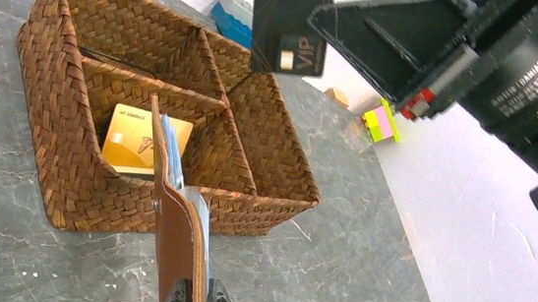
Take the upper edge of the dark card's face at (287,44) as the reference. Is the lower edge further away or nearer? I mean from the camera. Further away
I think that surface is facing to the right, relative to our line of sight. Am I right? Nope
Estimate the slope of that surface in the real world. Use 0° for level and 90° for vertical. 86°
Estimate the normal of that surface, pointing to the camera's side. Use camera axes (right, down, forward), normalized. x=-0.22, y=0.37, z=-0.90
